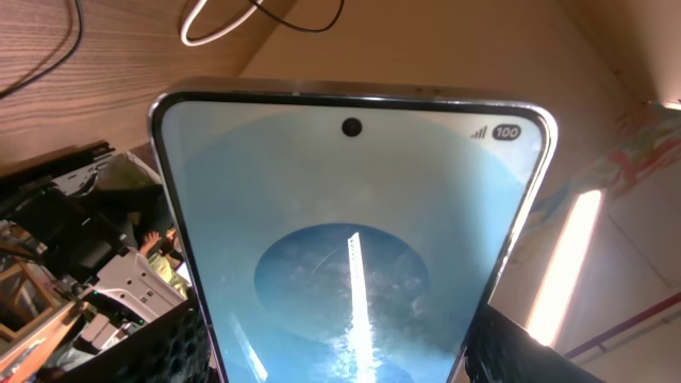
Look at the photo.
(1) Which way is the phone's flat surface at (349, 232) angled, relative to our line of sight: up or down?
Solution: down
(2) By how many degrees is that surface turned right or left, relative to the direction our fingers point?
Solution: 0 degrees
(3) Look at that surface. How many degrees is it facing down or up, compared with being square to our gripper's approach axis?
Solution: down by 2 degrees
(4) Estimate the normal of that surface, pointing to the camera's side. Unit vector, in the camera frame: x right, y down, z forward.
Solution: (-0.01, 0.48, -0.88)
